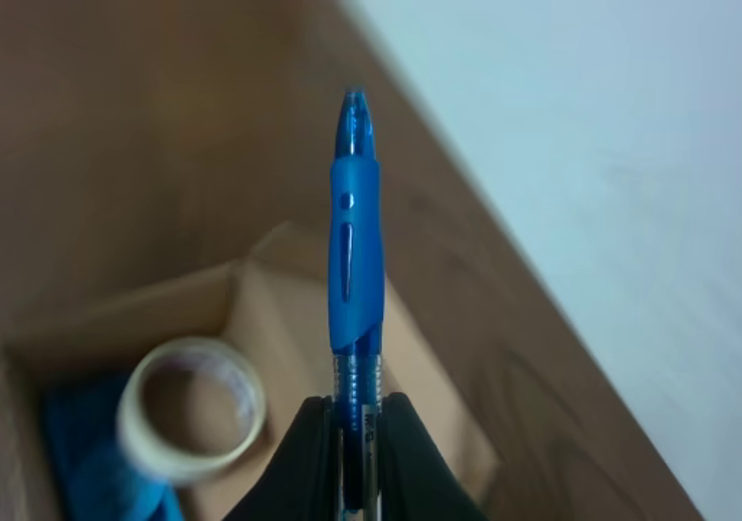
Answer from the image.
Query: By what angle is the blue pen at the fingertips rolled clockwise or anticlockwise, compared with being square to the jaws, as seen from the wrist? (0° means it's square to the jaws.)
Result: anticlockwise by 2°
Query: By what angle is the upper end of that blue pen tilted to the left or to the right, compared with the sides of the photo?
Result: left by 1°
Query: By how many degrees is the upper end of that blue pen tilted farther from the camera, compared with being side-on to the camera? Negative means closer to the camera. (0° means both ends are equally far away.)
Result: 8
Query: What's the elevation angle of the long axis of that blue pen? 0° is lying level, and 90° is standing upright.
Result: 23°
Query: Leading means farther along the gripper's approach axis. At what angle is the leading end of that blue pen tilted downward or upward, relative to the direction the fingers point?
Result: up by 54°
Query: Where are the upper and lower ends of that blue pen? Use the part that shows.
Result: (354, 91) and (360, 517)
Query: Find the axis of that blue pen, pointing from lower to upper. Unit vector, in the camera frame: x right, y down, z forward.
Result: x=-0.02, y=-0.98, z=0.19
